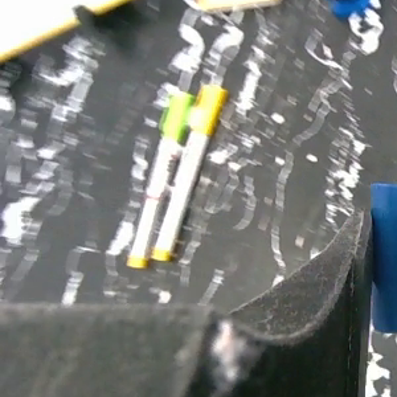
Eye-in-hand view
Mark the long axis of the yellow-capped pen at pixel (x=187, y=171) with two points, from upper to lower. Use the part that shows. (x=213, y=84) and (x=161, y=261)
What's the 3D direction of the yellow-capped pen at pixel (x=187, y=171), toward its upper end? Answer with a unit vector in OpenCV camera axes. [0.24, -0.95, 0.20]
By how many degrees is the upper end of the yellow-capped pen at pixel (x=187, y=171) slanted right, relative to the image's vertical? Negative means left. 16
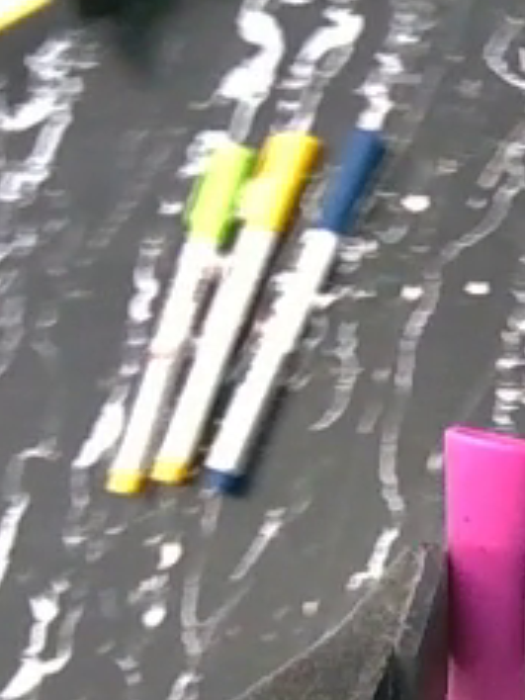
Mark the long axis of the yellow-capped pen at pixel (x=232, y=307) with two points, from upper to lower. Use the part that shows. (x=298, y=131) and (x=166, y=484)
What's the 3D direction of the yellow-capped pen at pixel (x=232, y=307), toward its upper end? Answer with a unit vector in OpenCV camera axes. [0.33, -0.92, 0.21]
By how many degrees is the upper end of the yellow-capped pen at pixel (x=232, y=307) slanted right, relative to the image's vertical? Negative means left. 20
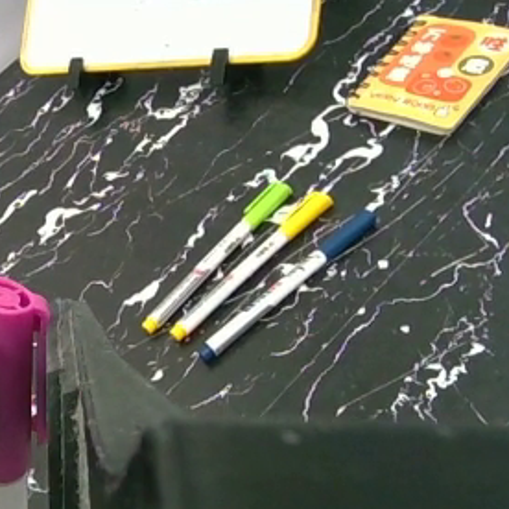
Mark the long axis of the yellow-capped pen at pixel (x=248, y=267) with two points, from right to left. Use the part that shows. (x=326, y=193) and (x=173, y=337)
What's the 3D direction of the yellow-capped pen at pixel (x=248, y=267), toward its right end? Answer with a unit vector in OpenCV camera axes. [0.68, -0.66, 0.32]
